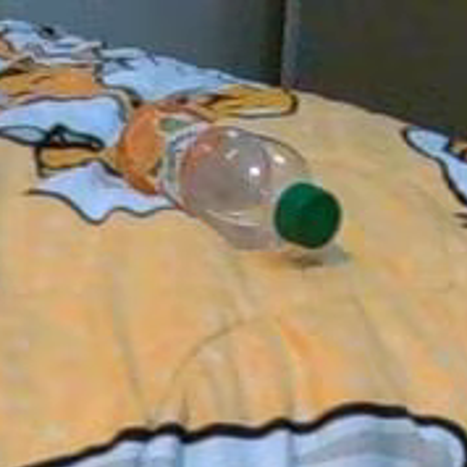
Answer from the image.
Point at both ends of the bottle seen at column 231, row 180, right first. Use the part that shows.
column 336, row 230 and column 124, row 129
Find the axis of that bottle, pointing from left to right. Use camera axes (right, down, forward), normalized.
x=0.59, y=0.29, z=-0.75
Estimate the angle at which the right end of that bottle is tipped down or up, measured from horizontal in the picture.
Down by 25°.
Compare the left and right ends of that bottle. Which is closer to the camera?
Right.
